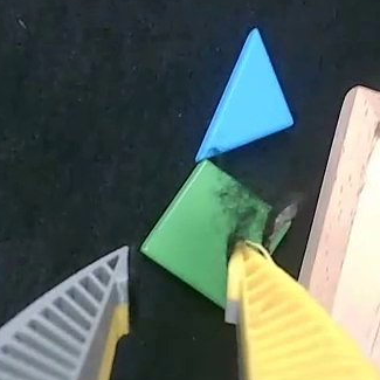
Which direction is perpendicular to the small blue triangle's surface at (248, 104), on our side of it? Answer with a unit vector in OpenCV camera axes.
[0.16, -0.01, -0.99]

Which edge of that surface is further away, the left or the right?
Right.

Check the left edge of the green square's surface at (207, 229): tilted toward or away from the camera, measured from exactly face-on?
Toward.

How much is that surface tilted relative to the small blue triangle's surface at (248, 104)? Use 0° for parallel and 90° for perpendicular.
1 degree.

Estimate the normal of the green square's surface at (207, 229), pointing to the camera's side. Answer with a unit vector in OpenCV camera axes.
[0.16, -0.04, -0.99]

